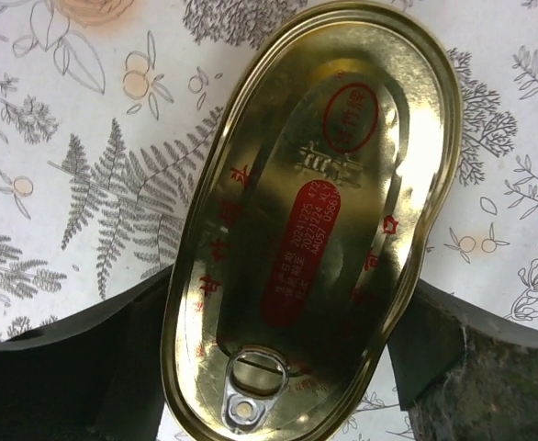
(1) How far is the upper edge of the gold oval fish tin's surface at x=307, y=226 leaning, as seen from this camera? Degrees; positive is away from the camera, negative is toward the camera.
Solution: -4
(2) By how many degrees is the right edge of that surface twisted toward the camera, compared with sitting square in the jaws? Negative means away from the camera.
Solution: 1
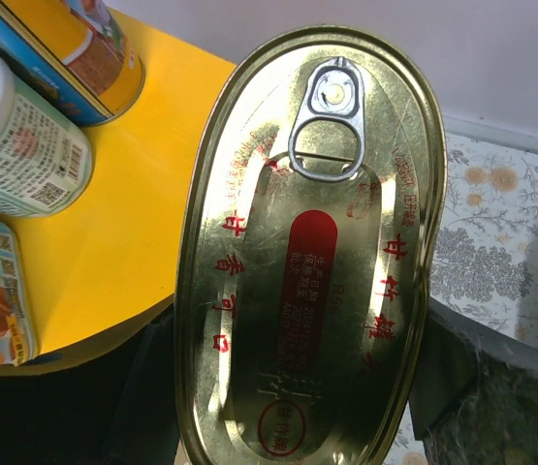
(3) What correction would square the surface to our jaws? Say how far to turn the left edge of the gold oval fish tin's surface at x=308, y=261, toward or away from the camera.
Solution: 0 degrees
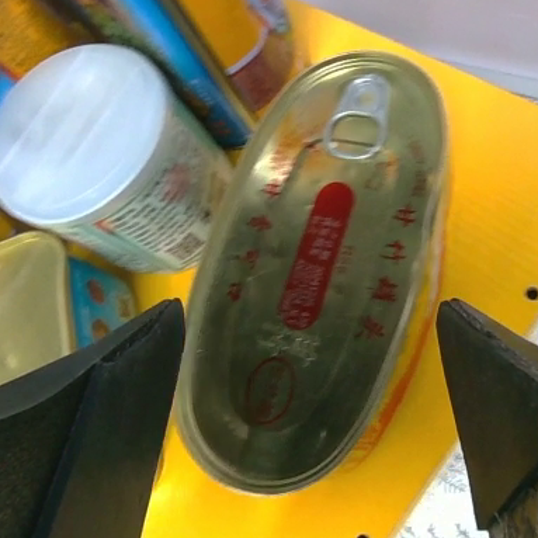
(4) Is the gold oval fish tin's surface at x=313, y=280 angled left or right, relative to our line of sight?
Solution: left
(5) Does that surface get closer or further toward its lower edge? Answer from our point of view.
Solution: closer
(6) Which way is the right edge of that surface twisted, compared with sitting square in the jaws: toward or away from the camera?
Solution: toward
